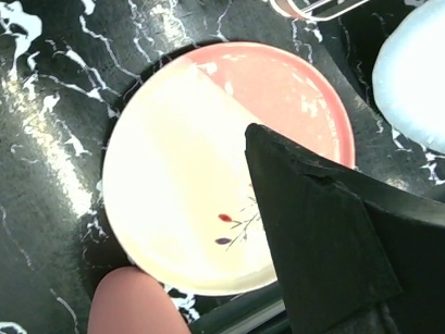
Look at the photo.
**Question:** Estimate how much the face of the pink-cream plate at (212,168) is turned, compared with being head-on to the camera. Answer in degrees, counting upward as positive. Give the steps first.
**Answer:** Normal (right, down, forward): x=0.37, y=0.34, z=-0.86
Result: -22

